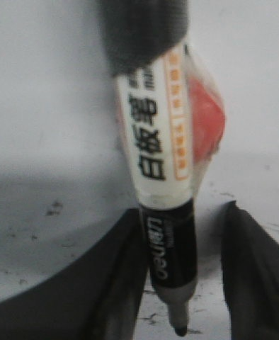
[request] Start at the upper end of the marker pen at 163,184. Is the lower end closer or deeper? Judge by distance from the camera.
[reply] Deeper
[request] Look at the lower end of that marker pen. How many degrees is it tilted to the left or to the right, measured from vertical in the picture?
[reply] 7 degrees to the right
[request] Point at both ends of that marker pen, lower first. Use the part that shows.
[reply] 182,335 and 146,44
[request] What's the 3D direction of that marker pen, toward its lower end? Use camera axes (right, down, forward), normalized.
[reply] (0.14, 0.88, 0.45)
